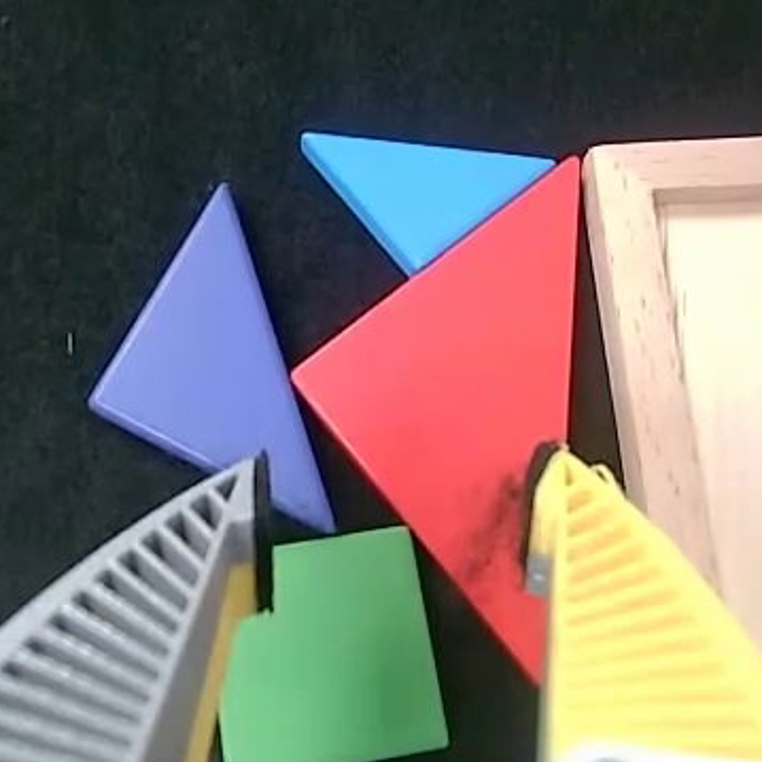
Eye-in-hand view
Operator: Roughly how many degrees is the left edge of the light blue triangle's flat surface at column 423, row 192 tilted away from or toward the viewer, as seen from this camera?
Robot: 8° toward the viewer.
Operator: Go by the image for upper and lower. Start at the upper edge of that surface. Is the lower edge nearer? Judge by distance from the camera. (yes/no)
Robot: Yes.
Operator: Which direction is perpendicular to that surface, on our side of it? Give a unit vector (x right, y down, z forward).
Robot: (0.08, -0.18, -0.98)
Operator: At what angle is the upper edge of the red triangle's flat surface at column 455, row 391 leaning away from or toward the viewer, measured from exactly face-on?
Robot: 12° away from the viewer.
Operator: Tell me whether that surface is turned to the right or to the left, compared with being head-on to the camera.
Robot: To the right.
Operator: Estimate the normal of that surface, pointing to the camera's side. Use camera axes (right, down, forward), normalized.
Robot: (0.10, -0.21, -0.97)
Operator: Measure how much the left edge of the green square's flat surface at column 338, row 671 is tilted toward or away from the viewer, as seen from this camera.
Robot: 2° toward the viewer.
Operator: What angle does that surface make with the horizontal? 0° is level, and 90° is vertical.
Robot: 1°.
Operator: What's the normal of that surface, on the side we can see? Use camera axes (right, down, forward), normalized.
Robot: (0.09, -0.21, -0.97)
